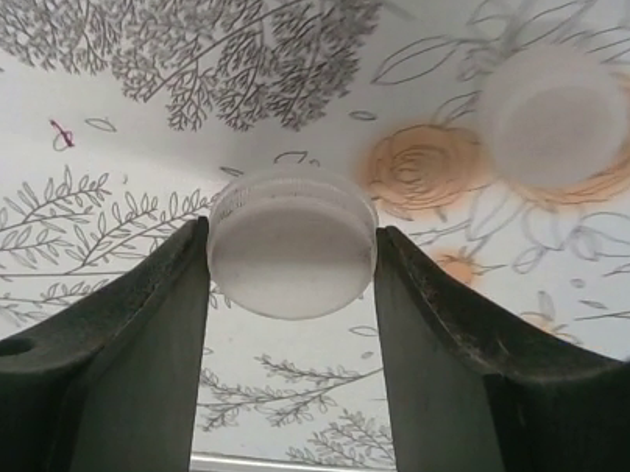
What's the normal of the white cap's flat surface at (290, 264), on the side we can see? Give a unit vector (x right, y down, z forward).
[0.03, 0.63, -0.78]

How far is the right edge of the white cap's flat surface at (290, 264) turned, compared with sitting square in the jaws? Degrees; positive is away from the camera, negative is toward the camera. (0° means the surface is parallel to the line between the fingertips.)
1

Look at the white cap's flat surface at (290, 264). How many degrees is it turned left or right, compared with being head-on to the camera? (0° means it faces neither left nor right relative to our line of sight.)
0 deg

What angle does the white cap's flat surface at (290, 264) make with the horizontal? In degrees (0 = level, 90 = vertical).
4 deg

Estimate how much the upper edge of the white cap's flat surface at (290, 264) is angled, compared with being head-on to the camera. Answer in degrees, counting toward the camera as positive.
42

